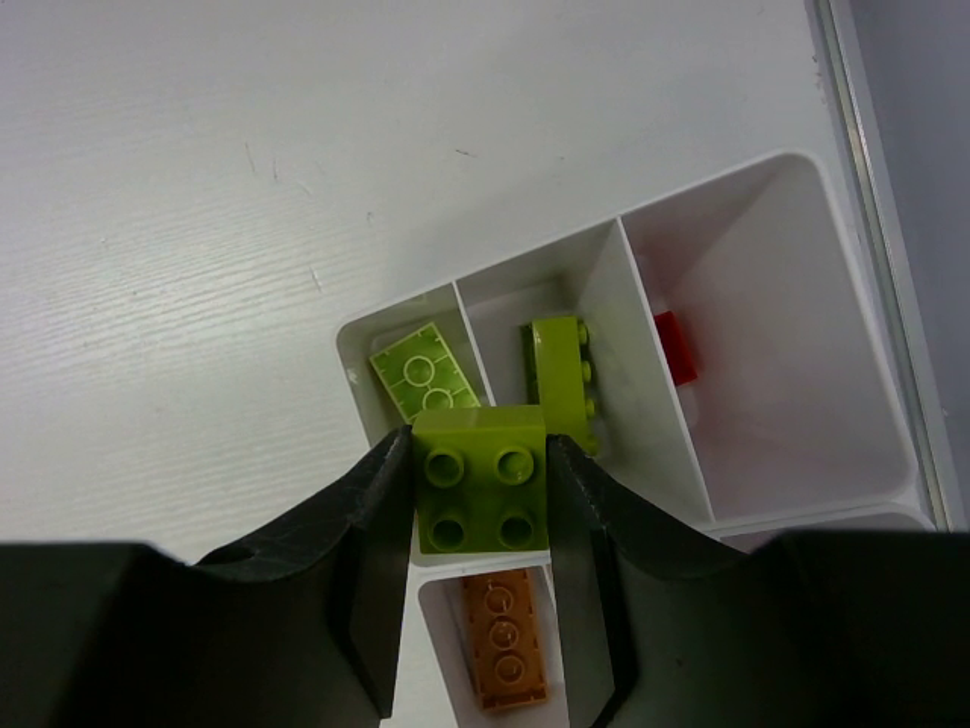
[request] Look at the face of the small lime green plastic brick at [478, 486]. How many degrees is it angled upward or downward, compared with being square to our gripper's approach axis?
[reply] 39 deg up.
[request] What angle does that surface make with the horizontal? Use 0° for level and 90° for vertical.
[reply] 10 deg.
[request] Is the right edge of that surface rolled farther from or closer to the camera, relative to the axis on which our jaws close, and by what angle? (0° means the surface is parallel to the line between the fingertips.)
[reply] 1 deg closer.
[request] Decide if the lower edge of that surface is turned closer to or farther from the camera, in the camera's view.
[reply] Farther.
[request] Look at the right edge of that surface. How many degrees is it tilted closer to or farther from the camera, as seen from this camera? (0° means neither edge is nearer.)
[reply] 2 deg closer.
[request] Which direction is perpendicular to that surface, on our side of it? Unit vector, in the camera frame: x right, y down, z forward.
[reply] (-0.02, 0.18, -0.98)
